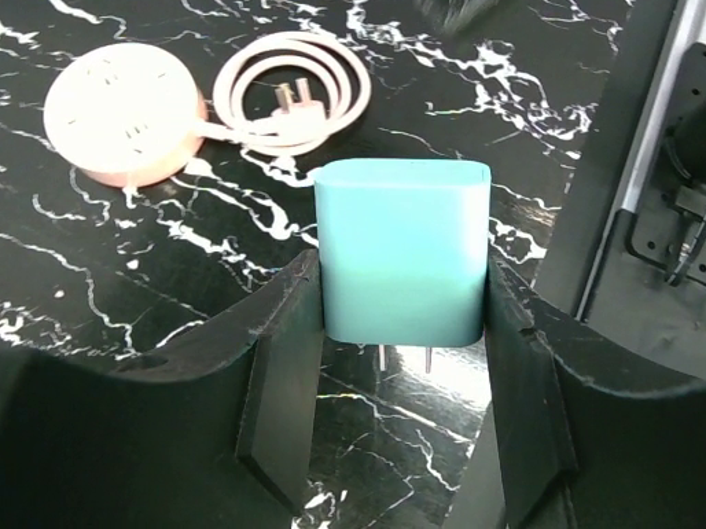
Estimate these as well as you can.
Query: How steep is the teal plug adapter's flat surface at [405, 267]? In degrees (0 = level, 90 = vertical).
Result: 36 degrees
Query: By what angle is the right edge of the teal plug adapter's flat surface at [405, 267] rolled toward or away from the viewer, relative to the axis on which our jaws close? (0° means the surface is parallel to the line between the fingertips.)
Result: toward by 3 degrees
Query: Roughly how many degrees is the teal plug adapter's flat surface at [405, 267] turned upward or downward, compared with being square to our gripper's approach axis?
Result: up by 33 degrees
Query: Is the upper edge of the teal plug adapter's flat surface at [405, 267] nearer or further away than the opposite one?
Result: nearer
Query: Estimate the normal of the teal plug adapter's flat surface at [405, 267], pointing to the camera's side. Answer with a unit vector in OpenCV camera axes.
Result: x=-0.15, y=0.39, z=-0.91
